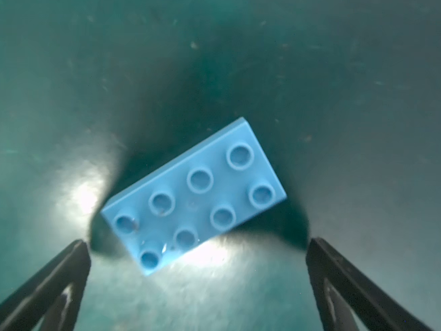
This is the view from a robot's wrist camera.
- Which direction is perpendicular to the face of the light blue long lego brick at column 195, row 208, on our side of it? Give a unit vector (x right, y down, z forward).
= [0.10, 0.26, -0.96]
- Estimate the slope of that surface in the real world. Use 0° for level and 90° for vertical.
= 6°
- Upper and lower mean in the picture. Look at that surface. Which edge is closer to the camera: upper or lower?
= upper
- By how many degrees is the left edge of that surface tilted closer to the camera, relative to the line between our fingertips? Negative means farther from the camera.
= -1
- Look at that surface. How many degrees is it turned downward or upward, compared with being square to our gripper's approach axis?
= up by 20°
